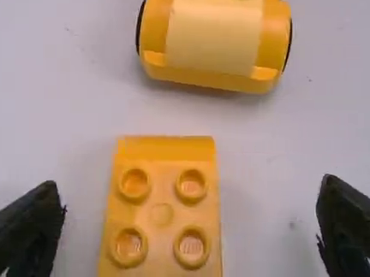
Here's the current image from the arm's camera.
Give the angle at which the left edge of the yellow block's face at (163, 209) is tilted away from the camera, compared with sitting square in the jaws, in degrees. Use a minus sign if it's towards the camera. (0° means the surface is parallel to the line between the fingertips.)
1
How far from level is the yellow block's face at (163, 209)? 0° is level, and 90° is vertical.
4 degrees.
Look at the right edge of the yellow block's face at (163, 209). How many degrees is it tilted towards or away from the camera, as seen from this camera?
Towards by 5 degrees.
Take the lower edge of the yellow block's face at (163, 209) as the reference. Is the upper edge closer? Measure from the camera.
No.
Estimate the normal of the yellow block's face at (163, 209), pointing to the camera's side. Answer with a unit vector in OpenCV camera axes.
[-0.03, -0.40, -0.92]
